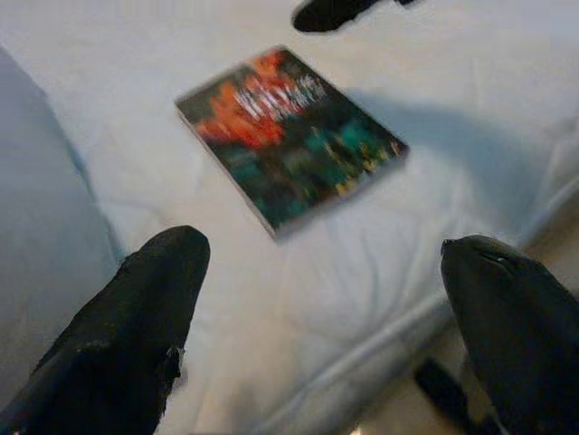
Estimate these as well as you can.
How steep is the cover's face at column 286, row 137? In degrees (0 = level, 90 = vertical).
4 degrees
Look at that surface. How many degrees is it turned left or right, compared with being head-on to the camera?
7 degrees left
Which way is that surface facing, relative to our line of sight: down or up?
up
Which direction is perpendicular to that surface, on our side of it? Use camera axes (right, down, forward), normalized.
(-0.09, -0.52, -0.85)
